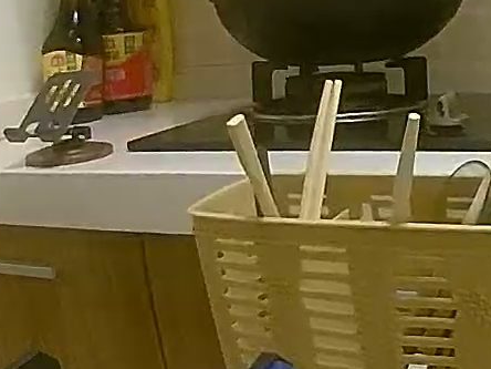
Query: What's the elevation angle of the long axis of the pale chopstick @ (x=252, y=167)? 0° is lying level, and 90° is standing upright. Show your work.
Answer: Ends: lower (x=272, y=219); upper (x=233, y=115)
Axis, upper to lower (right, down, forward): (0.30, 0.71, 0.63)
Up: (-0.13, -0.97, -0.23)
Result: 60 deg
